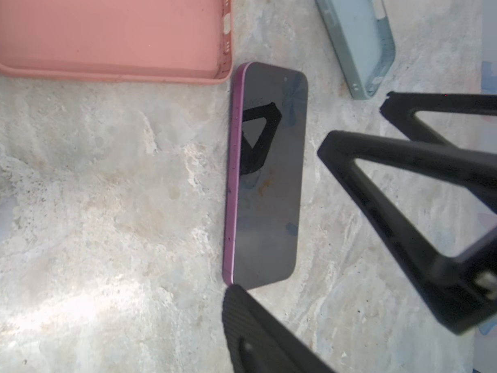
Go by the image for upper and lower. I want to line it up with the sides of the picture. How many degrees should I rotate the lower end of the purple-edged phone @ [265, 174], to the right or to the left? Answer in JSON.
{"turn": "right", "degrees": 2}

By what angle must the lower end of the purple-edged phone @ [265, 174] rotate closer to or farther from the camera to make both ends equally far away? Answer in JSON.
{"turn": "closer", "degrees": 8}

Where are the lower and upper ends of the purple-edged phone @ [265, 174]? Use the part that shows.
[260, 293] and [270, 60]

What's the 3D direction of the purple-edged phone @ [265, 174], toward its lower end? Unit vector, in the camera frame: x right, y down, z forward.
x=-0.07, y=0.98, z=0.17

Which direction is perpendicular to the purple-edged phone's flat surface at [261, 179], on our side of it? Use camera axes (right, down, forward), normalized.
x=0.79, y=0.16, z=-0.60

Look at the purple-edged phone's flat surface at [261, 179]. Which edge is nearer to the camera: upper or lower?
the upper edge

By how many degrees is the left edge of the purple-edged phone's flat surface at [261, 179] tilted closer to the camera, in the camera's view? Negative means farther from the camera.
55

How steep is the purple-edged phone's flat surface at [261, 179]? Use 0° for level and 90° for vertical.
2°

